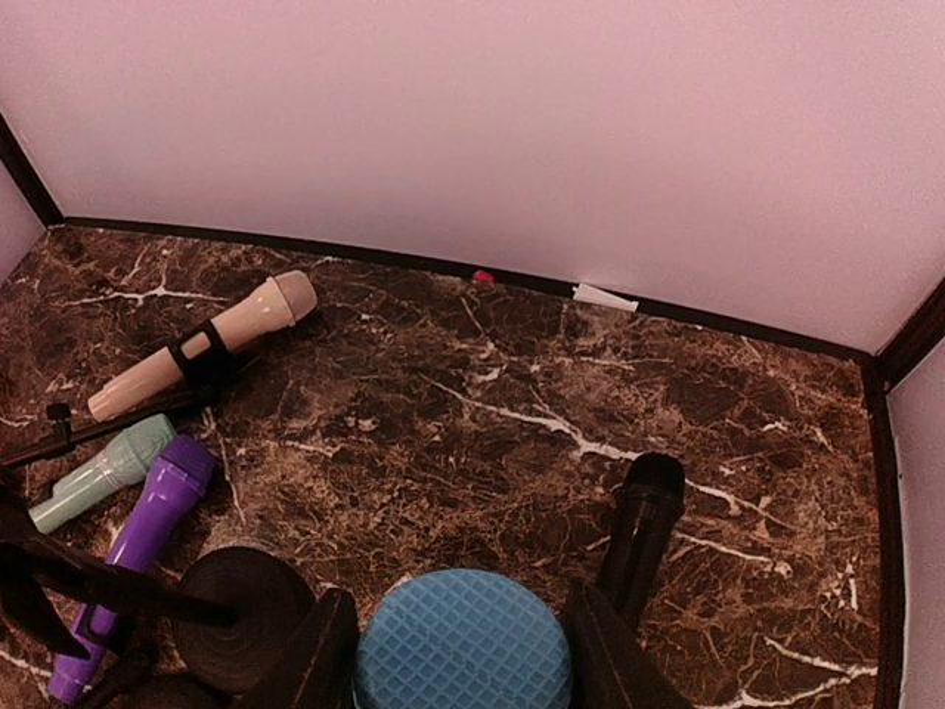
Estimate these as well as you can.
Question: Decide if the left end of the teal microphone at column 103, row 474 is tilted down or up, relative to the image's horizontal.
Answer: Down

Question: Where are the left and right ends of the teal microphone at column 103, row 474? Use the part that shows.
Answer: column 36, row 526 and column 172, row 425

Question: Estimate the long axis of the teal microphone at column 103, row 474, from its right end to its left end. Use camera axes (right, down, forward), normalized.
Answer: x=-0.74, y=0.54, z=-0.41

